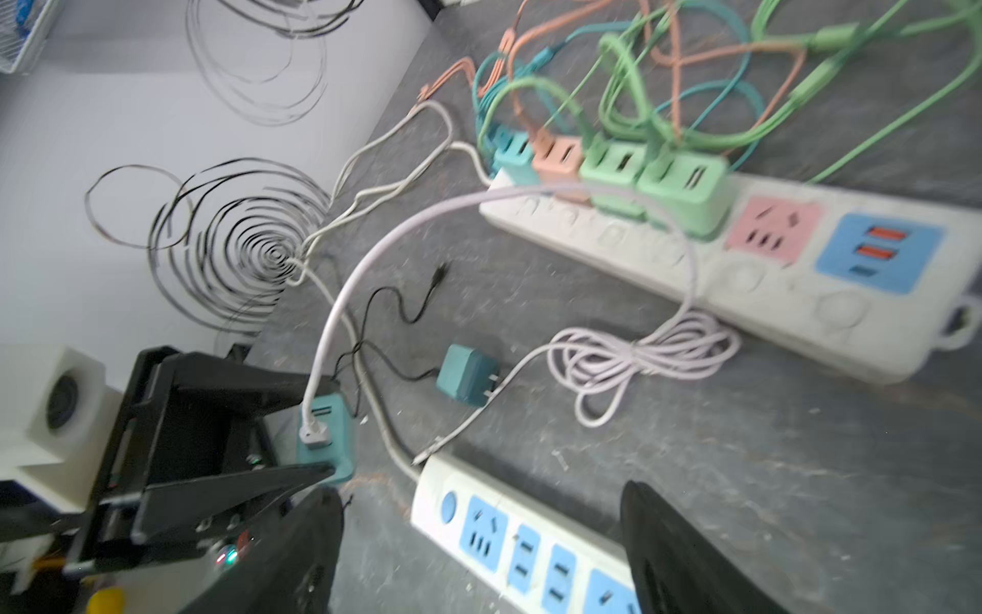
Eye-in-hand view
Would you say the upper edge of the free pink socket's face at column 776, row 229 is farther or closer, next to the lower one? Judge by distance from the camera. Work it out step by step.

Normal (right, down, forward): x=-0.55, y=-0.33, z=-0.77
Result: Farther.

